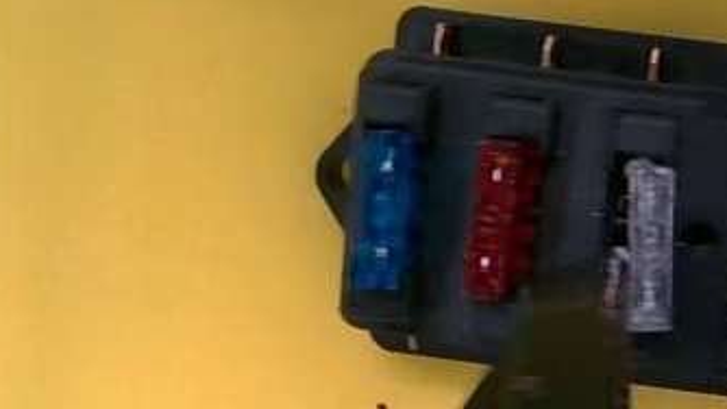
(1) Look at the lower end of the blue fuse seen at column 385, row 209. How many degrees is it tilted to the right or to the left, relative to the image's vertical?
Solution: left by 4°
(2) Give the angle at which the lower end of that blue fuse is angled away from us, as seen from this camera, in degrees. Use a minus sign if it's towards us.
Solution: -2
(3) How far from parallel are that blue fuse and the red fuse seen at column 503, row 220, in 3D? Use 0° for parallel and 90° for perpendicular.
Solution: 12°
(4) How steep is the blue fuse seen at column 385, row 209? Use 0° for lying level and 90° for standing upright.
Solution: 8°
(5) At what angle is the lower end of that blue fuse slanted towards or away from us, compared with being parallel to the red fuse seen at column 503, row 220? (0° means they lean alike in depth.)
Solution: towards by 12°
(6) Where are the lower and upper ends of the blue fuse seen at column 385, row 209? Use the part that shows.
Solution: column 379, row 291 and column 390, row 128
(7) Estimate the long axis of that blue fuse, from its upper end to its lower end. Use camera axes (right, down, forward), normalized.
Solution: x=-0.07, y=1.00, z=-0.03
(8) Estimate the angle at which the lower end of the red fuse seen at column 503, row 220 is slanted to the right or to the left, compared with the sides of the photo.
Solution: left by 7°
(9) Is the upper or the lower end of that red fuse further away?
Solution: lower
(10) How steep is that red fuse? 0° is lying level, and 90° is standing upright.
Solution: 3°
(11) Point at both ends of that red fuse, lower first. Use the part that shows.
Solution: column 493, row 301 and column 513, row 139
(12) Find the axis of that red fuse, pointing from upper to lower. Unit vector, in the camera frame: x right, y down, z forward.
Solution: x=-0.10, y=0.98, z=0.17
